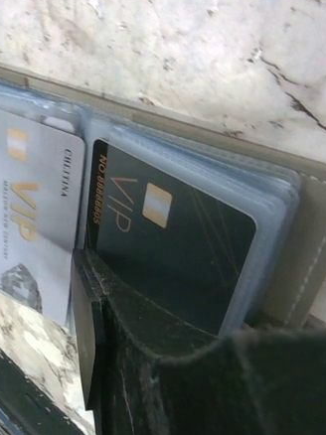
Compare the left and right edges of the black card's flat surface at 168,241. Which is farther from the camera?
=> Left
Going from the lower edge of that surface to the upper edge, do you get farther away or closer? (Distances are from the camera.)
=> Closer
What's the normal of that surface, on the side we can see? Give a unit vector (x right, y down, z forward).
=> (-0.56, 0.34, -0.75)
